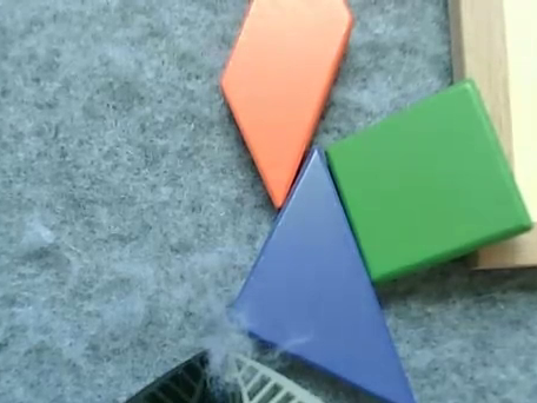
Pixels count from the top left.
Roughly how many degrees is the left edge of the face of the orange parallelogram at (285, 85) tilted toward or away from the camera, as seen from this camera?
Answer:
away from the camera by 3 degrees
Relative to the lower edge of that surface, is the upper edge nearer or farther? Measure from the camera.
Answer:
farther
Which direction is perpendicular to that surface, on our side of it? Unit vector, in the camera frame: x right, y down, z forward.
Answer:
[-0.07, -0.20, -0.98]
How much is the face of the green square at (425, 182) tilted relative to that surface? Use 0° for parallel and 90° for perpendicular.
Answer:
20 degrees
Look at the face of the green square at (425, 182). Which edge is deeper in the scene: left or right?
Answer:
the left edge
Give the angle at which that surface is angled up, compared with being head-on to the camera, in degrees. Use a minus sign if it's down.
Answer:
12
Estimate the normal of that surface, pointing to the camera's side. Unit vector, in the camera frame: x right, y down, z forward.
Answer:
[-0.41, -0.17, -0.90]
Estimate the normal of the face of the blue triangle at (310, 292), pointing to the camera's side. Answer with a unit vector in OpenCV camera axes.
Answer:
[0.01, -0.25, -0.97]
